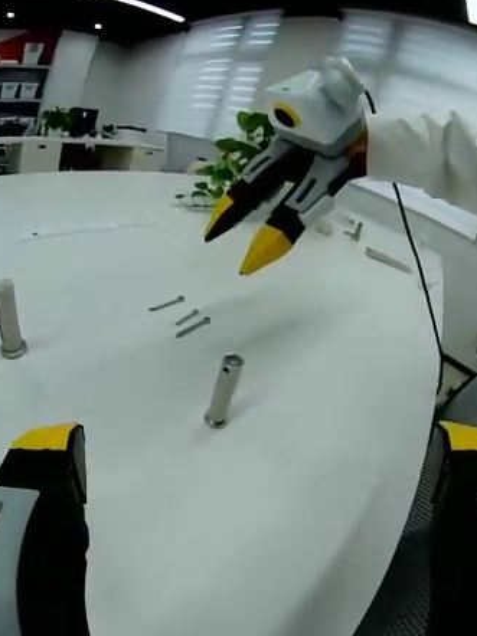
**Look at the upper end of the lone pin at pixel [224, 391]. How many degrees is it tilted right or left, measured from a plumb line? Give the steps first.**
Ends: upper [235, 353]; lower [212, 428]
Axis, lower to upper (right, down, forward): [0.25, -0.84, -0.48]
Up: [0.25, -0.82, -0.52]
Result: 0°

